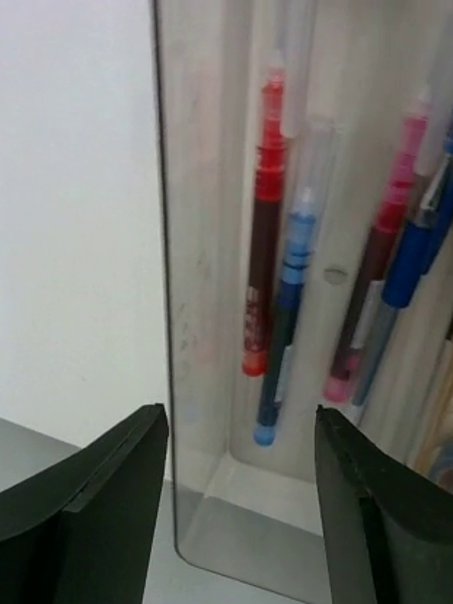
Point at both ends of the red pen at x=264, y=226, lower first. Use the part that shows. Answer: x=253, y=376 and x=277, y=61
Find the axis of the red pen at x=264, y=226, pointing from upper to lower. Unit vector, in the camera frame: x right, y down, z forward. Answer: x=-0.04, y=0.86, z=0.51
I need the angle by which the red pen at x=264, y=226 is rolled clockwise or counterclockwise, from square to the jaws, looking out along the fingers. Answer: CW by 5°
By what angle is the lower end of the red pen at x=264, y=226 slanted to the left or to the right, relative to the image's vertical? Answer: left by 5°
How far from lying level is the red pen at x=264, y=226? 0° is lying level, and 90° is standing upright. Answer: 2°
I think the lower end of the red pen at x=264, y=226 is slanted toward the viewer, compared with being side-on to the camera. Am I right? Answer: no
